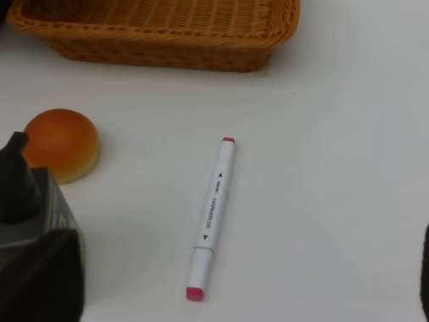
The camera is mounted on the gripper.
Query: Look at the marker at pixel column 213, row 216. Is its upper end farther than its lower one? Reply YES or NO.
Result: YES
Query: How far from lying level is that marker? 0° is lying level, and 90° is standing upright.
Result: 3°
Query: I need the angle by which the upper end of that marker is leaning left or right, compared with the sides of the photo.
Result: Right by 13°
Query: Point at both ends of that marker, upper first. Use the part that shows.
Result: column 230, row 137 and column 193, row 301
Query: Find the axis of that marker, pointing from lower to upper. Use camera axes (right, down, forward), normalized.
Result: [0.19, -0.75, 0.63]
